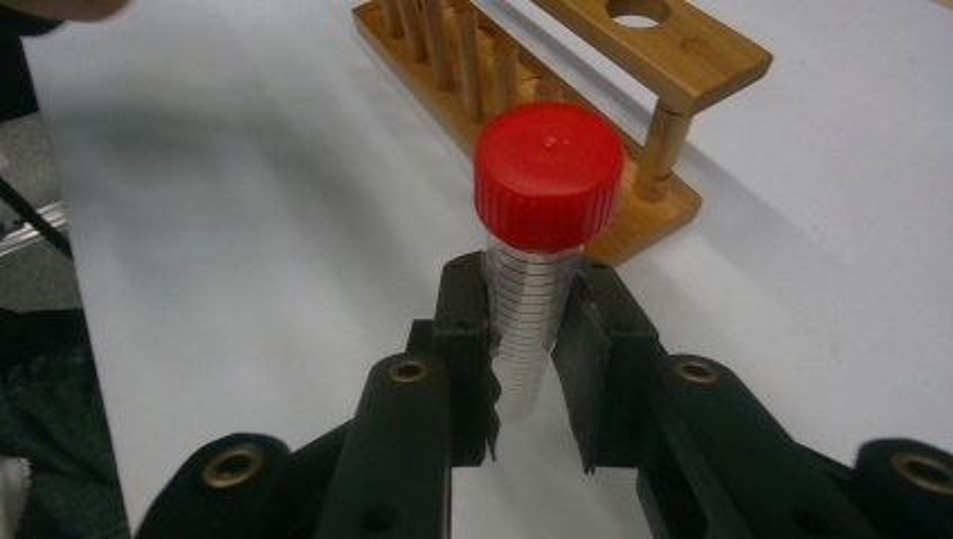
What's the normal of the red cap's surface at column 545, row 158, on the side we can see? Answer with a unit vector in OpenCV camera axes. (-0.10, -0.50, -0.86)
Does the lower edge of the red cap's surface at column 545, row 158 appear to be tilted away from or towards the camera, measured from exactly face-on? Towards
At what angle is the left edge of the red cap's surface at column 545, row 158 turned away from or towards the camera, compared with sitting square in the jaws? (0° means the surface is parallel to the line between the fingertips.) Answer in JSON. {"direction": "away", "degrees": 6}
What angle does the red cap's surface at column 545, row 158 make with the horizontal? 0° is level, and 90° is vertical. 3°
